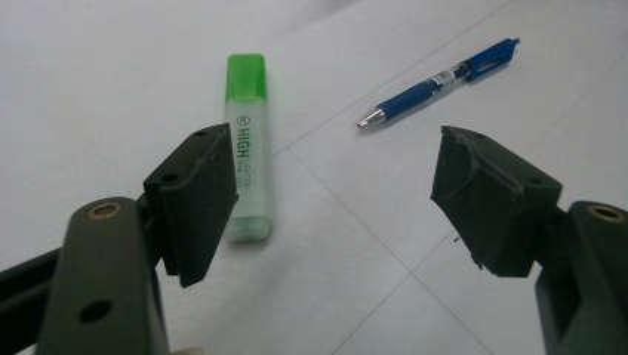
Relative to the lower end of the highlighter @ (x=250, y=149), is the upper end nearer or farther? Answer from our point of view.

farther

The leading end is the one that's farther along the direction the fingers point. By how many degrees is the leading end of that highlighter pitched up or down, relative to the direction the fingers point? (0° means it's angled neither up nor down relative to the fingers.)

up by 43 degrees

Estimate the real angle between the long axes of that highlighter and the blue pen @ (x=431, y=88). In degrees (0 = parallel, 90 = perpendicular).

67 degrees

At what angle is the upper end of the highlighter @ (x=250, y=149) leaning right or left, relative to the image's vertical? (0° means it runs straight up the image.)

left by 6 degrees

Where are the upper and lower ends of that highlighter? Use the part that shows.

(x=241, y=53) and (x=259, y=239)

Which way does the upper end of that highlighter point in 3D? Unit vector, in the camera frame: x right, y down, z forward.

[-0.18, -0.85, 0.49]

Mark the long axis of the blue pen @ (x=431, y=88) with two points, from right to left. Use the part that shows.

(x=520, y=43) and (x=357, y=125)

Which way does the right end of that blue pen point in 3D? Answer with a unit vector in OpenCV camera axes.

[0.84, -0.45, 0.31]

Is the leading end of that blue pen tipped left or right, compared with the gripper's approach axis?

right

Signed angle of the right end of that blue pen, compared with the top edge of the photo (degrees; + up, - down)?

27

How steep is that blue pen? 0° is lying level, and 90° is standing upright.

0 degrees

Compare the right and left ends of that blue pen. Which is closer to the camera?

left

